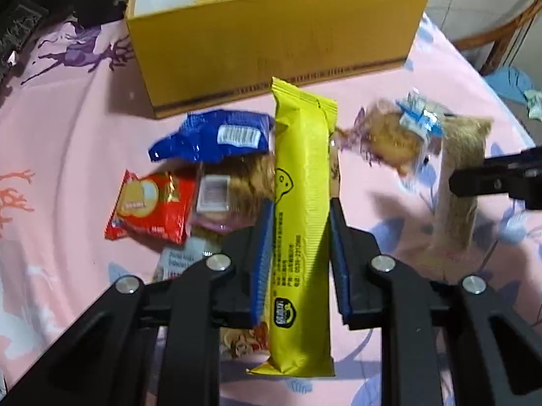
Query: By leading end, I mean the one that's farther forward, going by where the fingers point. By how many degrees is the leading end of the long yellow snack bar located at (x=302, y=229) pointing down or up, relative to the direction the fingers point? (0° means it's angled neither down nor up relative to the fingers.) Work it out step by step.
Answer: Ends: upper (x=307, y=78); lower (x=297, y=377)
Axis, lower to upper (right, down, forward): [0.07, -0.97, 0.24]
Fingers: [0.07, -0.49, 0.87]
Result: up by 47°
